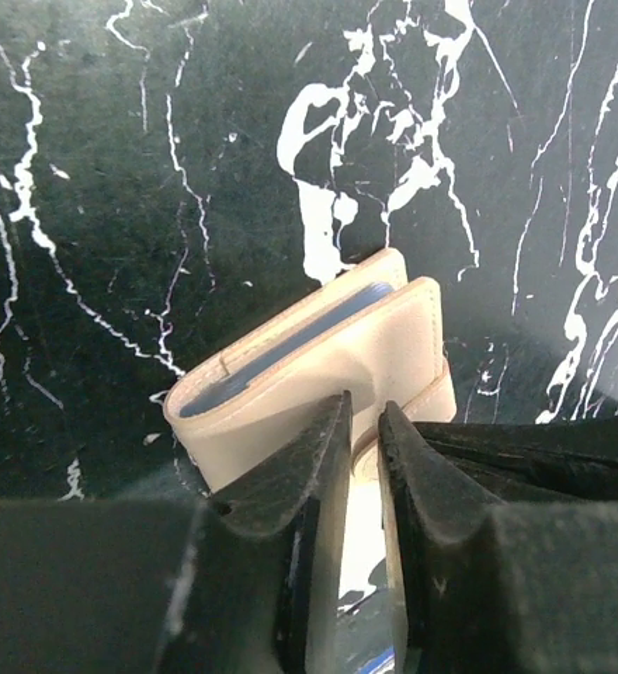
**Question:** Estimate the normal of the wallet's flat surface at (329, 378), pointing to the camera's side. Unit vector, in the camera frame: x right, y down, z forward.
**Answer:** (0.54, 0.46, -0.70)

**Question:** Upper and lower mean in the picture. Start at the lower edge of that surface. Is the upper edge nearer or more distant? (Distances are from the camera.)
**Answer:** nearer

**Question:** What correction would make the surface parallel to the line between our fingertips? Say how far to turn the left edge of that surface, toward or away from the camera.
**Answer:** turn it 38° away from the camera

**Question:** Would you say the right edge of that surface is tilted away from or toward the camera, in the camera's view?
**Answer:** away

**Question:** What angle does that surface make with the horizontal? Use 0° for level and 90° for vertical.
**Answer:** 1°

